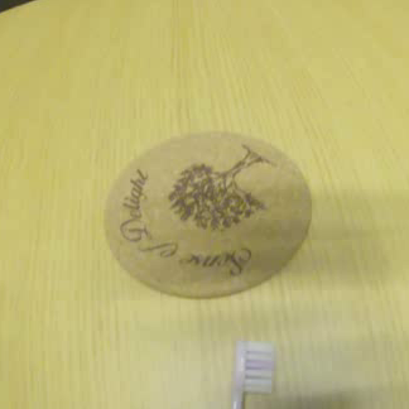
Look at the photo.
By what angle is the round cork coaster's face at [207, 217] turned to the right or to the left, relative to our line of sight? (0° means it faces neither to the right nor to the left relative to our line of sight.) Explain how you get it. Normal (right, down, forward): [-0.13, -0.52, -0.84]
Result: 8 degrees to the left.
